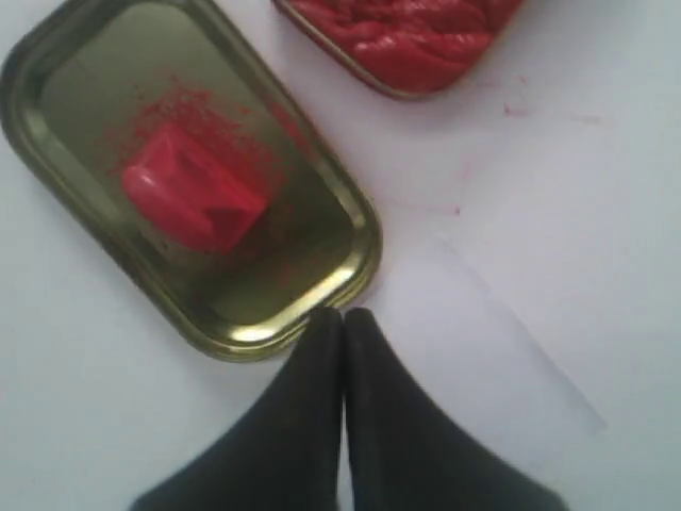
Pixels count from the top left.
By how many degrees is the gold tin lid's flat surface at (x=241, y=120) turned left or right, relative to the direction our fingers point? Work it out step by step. Normal (right, down, forward): (0.03, 0.17, -0.98)
Fingers: (-0.01, -0.40, 0.92)
Result: 1 degree right
